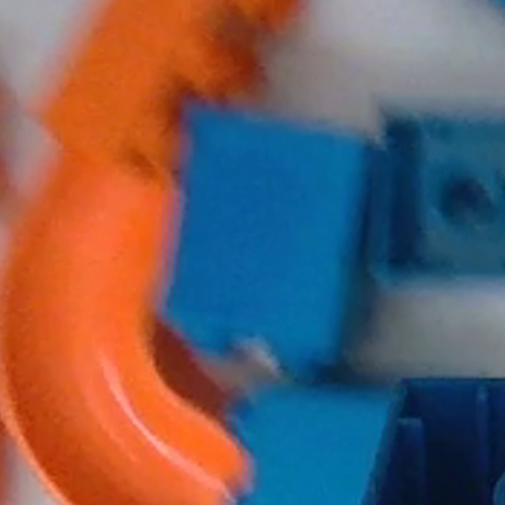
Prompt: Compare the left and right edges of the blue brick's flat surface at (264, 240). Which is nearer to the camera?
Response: right

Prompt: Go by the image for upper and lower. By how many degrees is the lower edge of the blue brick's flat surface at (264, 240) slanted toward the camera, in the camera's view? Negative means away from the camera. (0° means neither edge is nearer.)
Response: -1

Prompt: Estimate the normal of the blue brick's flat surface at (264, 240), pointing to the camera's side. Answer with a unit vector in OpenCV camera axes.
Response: (-0.34, 0.03, -0.94)

